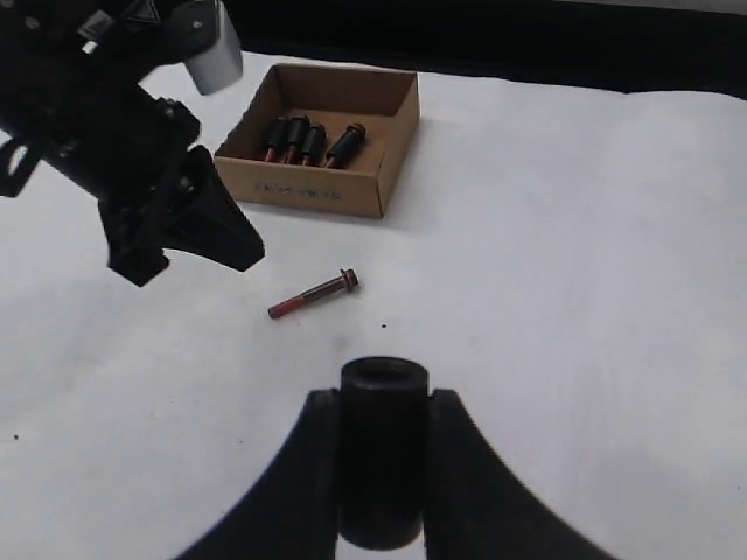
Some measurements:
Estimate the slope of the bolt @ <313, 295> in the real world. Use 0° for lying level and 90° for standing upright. 2 degrees
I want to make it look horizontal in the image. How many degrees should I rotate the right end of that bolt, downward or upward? turn it 24 degrees downward
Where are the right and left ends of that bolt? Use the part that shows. <356, 276> and <269, 314>
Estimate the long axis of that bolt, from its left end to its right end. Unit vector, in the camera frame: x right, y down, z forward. [0.91, -0.40, 0.11]
